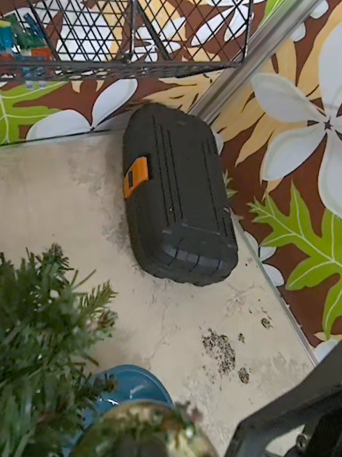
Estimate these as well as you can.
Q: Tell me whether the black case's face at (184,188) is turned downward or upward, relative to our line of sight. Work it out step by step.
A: Normal (right, down, forward): [0.53, -0.47, -0.70]
Result: up
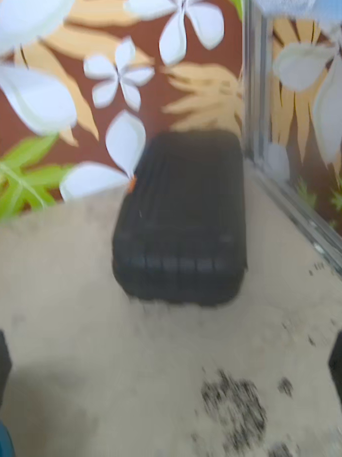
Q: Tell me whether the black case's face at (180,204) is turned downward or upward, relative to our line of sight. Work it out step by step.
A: Normal (right, down, forward): [-0.13, -0.71, -0.69]
Result: up
